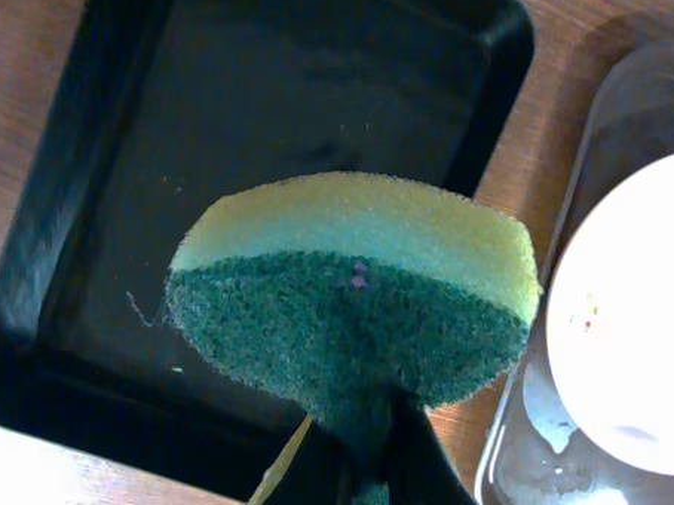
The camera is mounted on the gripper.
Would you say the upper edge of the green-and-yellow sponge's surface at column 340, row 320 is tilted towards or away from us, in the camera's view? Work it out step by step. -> Normal (right, down, forward): (-0.10, 0.64, -0.77)
Result: towards
